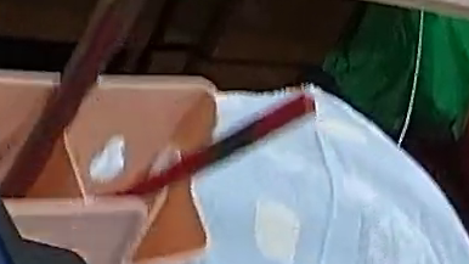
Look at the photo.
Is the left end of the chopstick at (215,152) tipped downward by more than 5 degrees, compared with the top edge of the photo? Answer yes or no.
Yes

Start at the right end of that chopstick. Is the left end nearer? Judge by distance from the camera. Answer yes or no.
No

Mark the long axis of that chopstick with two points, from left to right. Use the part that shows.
(114,201) and (314,99)

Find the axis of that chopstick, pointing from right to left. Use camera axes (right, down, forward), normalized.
[-0.81, 0.39, 0.44]

